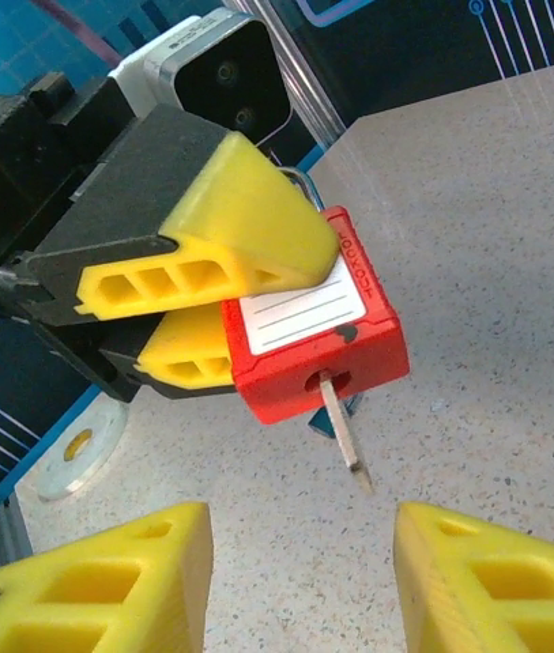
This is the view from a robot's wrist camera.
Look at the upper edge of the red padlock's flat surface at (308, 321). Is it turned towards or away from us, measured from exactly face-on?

away

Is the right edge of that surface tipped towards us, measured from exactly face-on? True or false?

true

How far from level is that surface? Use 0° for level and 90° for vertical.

24°

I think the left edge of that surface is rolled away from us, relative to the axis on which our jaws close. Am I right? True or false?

true

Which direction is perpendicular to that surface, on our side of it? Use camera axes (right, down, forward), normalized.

[-0.30, -0.57, -0.76]

